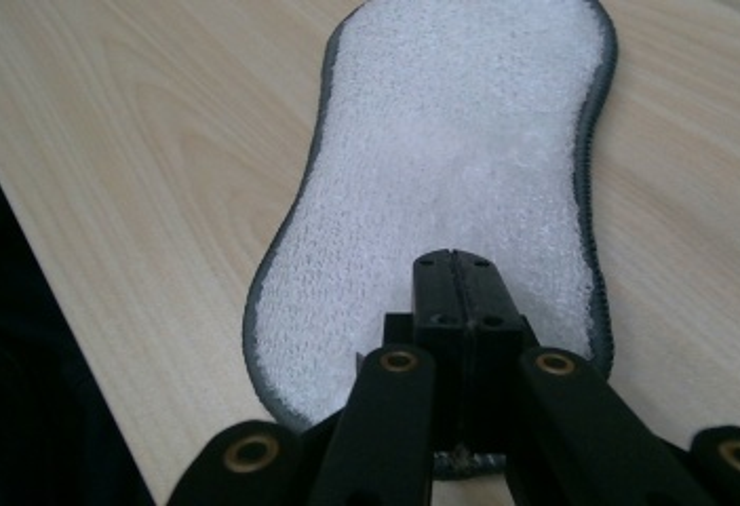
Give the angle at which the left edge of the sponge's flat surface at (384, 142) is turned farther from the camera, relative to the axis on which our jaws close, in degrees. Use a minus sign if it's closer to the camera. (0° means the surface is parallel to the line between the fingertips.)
10

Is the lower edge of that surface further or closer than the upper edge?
closer

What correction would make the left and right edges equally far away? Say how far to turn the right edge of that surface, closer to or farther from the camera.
turn it 14 deg farther from the camera

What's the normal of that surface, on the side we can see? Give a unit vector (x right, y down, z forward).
x=-0.23, y=-0.38, z=-0.90

